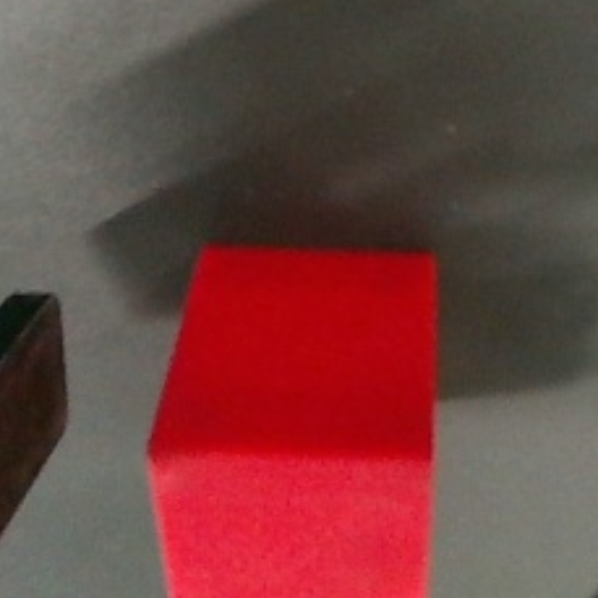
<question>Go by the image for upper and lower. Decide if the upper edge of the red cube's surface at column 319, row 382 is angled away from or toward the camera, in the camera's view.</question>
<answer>Away</answer>
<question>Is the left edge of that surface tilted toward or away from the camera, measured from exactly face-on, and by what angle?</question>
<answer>2° away</answer>
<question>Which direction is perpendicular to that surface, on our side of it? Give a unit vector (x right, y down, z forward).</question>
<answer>(-0.03, -0.68, -0.73)</answer>
